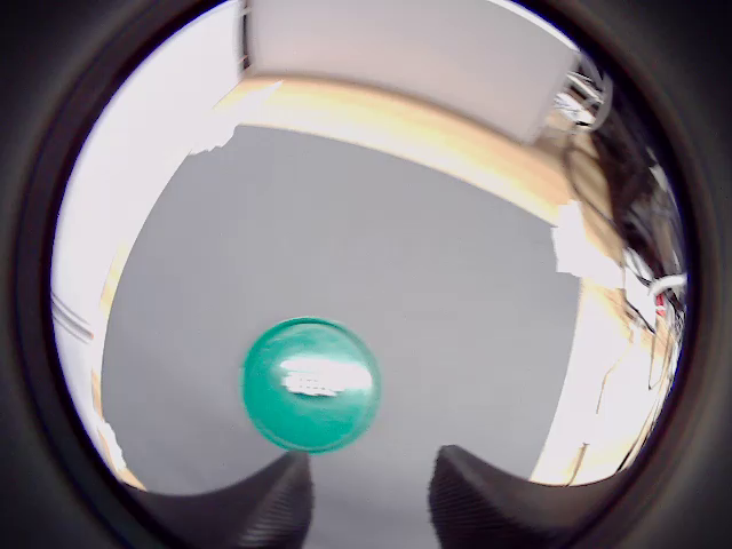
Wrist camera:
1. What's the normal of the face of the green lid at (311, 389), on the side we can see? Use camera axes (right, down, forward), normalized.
x=0.07, y=-0.35, z=-0.93
